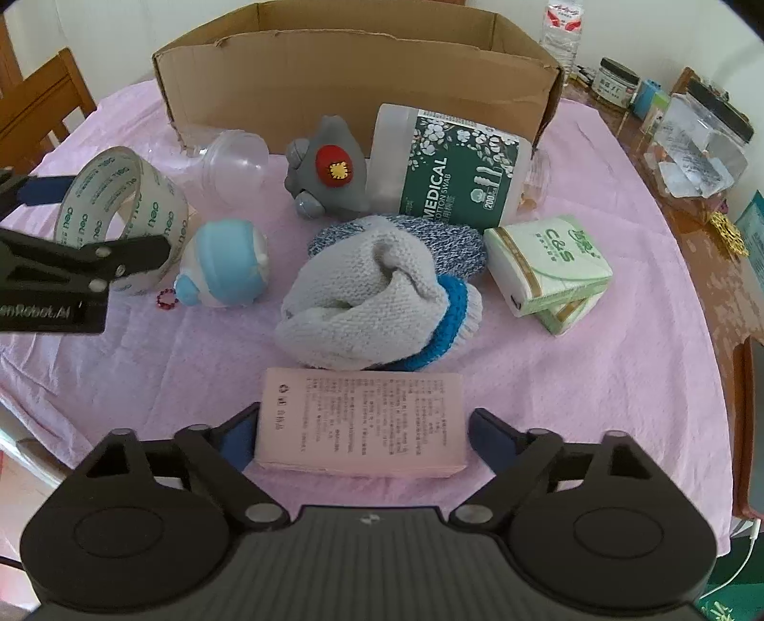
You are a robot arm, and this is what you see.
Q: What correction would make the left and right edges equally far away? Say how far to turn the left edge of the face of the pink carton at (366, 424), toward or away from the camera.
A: Turn it away from the camera by 2 degrees.
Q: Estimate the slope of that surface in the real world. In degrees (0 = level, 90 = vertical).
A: 1 degree.
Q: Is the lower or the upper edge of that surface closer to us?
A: Lower.
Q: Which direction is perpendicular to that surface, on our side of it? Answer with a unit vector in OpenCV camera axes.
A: x=0.07, y=-0.52, z=-0.85
